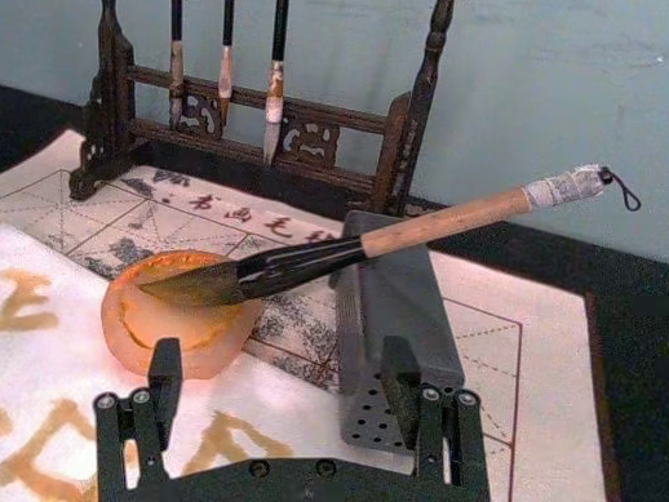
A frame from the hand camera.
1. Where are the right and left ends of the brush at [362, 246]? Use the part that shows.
[611, 175] and [144, 307]
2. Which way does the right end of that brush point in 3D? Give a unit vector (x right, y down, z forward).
(0.93, -0.27, -0.26)
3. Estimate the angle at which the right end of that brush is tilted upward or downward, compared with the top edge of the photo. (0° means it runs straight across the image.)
16 degrees up
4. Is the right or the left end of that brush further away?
left
